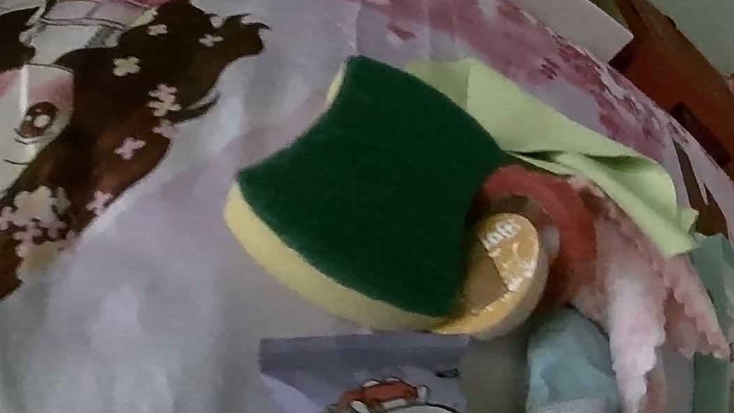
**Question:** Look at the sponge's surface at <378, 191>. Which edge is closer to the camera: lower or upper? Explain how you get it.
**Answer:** Normal (right, down, forward): [0.37, -0.47, -0.80]
Result: Lower

